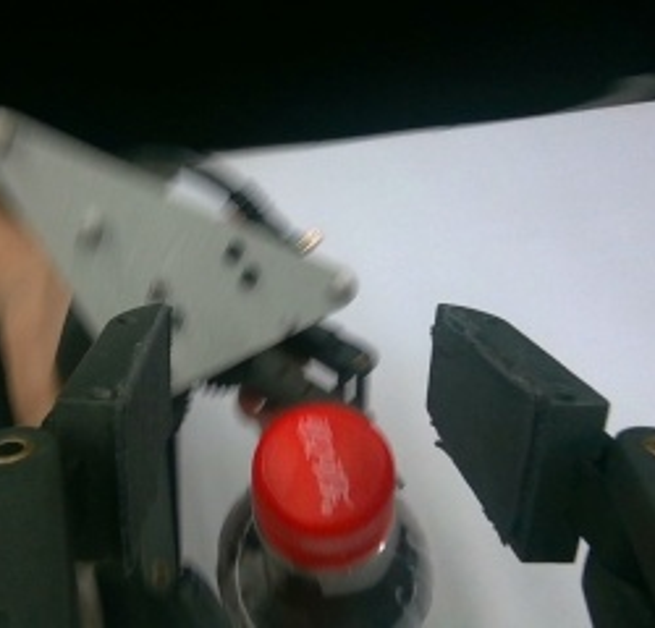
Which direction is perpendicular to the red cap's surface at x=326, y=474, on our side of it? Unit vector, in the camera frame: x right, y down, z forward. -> [0.05, -0.58, -0.81]
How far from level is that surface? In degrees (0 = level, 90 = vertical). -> 4 degrees
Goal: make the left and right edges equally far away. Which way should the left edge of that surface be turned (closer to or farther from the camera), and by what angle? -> Turn it farther from the camera by 3 degrees
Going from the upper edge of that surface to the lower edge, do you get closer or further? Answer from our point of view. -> Closer
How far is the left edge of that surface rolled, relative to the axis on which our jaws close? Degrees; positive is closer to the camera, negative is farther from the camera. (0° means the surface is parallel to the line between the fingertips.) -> -4
